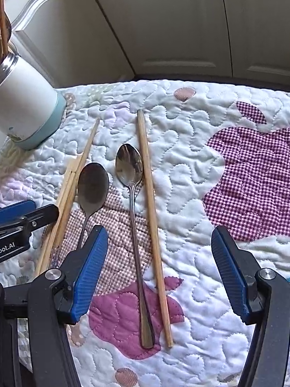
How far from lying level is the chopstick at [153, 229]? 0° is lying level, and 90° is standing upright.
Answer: 1°
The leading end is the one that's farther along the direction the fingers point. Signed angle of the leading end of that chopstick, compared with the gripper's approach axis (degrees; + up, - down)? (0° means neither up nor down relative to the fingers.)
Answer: 48
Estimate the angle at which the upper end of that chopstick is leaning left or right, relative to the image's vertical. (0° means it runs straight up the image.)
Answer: 7° left
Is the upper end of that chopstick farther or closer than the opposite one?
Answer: Farther
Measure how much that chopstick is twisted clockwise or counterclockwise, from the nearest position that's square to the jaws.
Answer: 9° counterclockwise
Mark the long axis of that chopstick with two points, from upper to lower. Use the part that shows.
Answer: [140, 109] and [169, 347]
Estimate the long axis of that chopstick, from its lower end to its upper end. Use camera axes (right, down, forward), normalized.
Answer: (-0.10, -0.92, 0.38)
